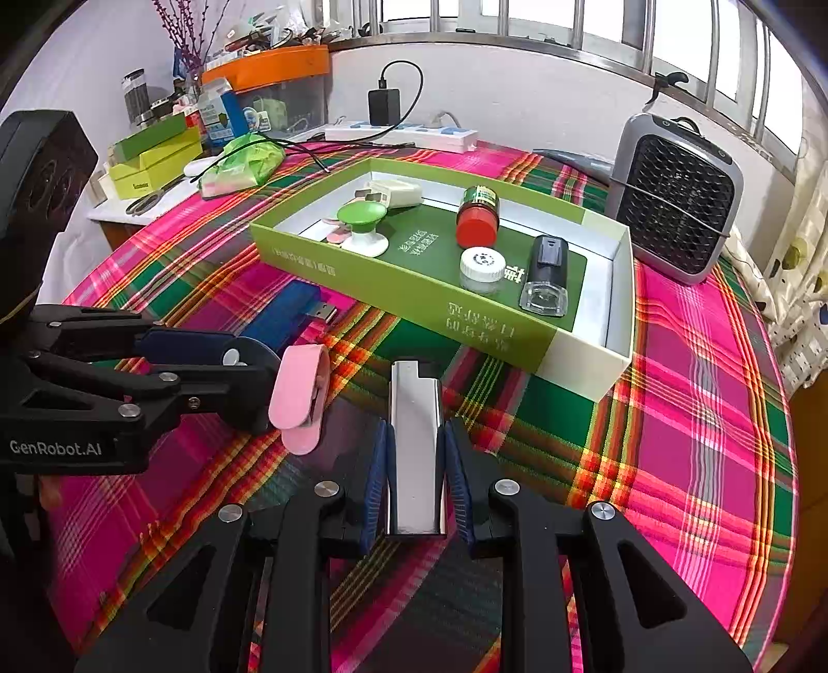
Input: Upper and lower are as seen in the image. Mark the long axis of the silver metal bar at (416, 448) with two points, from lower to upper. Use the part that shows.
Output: (418, 536) and (414, 359)
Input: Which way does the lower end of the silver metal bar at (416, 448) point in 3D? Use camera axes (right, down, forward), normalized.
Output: (0.01, 0.76, -0.65)
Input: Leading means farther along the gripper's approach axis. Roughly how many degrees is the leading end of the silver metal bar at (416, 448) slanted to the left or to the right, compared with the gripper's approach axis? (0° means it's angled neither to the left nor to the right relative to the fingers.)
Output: to the left by 1 degree
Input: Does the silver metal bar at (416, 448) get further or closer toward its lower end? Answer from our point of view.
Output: closer
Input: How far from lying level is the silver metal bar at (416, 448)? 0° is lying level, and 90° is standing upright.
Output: 1 degree
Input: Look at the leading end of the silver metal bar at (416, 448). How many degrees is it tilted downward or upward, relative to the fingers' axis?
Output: upward by 37 degrees
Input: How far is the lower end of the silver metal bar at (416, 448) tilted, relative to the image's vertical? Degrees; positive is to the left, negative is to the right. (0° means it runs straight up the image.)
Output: -1
